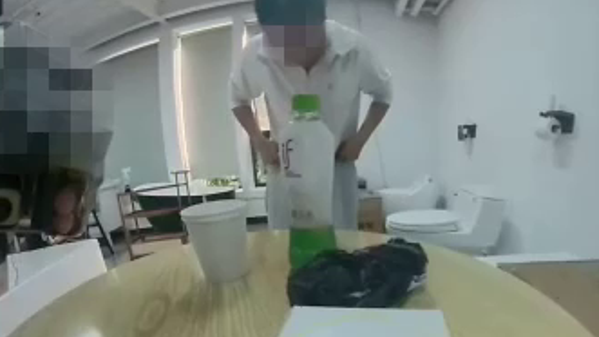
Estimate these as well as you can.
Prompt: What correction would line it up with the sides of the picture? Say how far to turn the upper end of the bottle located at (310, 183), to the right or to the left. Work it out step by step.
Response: Ends: upper (308, 94); lower (314, 266)
Result: turn it right by 2 degrees

